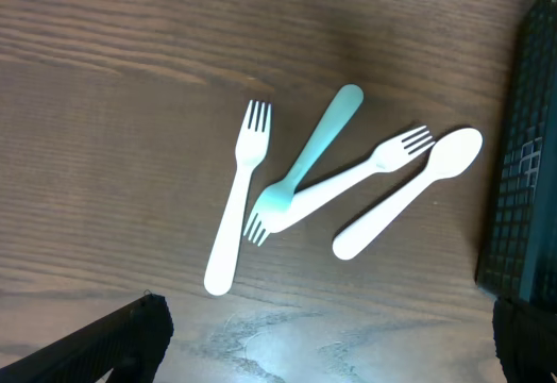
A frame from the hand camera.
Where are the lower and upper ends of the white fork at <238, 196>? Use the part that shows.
<213, 294> and <262, 101>
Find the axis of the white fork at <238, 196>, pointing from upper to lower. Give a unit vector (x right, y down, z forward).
(-0.23, 0.97, -0.07)
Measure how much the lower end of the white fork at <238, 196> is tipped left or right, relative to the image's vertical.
14° left
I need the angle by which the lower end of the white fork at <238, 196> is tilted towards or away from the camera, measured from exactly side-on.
2° towards
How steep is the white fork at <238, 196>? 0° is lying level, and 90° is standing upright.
0°
